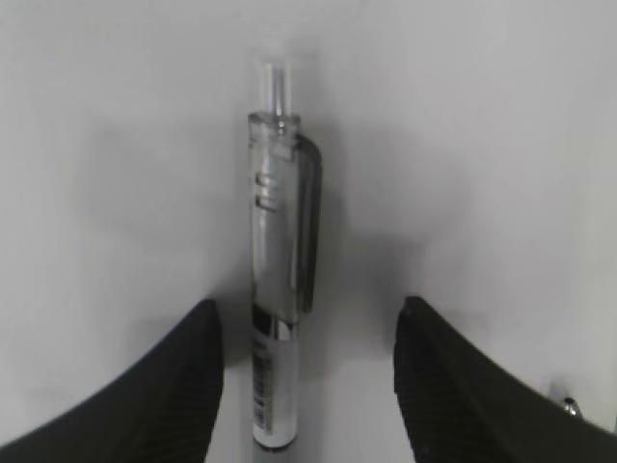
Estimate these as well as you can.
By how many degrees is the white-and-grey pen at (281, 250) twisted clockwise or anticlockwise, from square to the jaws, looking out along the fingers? clockwise by 2 deg
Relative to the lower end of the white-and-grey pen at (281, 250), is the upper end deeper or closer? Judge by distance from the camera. closer
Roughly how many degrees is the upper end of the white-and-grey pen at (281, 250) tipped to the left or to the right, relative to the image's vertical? right by 1 deg
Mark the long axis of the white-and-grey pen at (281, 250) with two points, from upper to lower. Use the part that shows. (285, 62) and (276, 450)
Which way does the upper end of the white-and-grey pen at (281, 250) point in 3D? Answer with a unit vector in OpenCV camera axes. x=0.04, y=-0.94, z=-0.35
